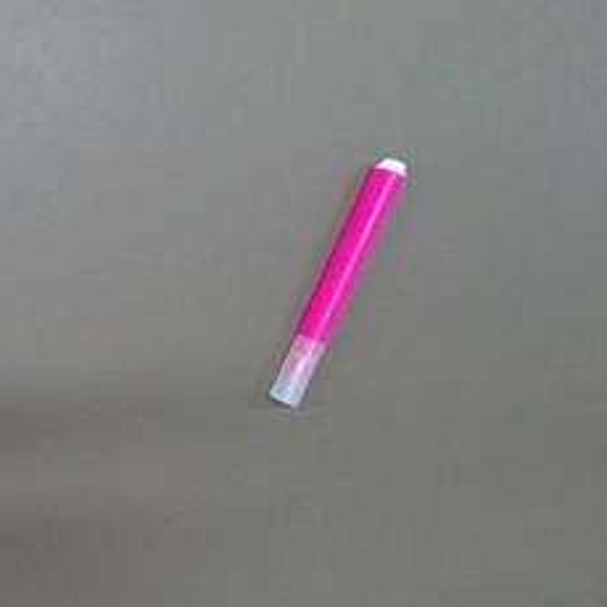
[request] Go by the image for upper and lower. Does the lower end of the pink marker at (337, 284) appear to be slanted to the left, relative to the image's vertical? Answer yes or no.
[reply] yes
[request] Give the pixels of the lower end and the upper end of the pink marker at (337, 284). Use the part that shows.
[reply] (281, 403) and (395, 160)
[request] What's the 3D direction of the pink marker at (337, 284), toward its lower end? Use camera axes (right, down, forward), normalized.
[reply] (-0.39, 0.92, 0.02)
